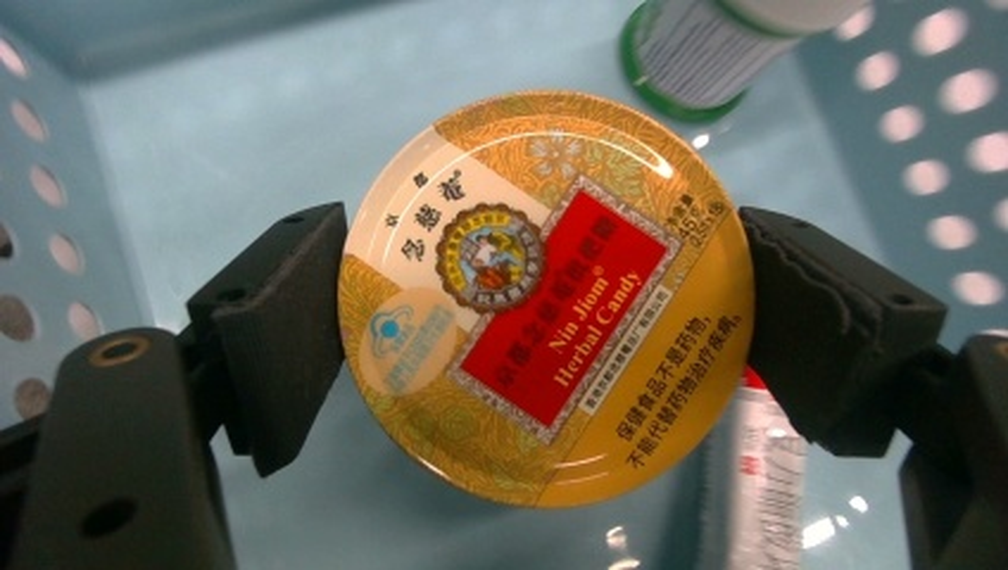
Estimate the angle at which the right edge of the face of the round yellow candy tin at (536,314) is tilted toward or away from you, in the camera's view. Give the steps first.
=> Normal (right, down, forward): x=0.02, y=-0.02, z=-1.00
Result: away by 5°
